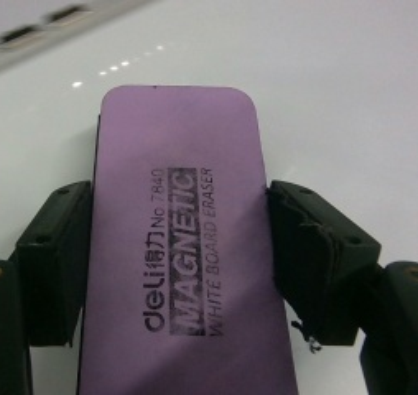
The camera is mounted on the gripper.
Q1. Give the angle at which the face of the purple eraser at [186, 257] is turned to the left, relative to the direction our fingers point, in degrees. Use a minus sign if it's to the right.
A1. -3

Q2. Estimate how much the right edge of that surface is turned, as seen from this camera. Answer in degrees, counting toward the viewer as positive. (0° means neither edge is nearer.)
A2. -8

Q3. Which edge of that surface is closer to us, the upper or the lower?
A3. Lower

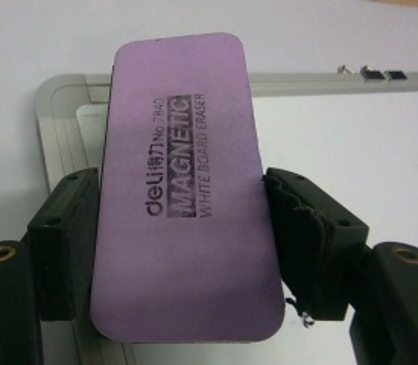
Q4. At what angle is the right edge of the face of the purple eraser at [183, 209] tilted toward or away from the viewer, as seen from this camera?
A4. 0 degrees

